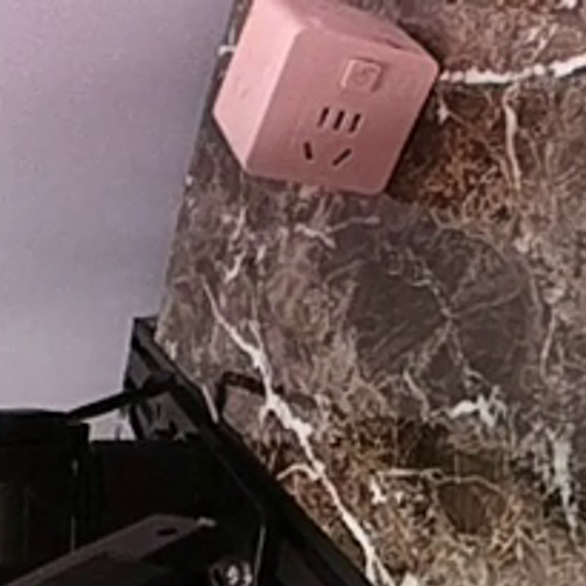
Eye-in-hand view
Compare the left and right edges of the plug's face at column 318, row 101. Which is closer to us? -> the left edge
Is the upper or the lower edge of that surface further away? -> the lower edge
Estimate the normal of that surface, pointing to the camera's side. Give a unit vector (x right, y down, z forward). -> x=0.25, y=0.51, z=-0.82
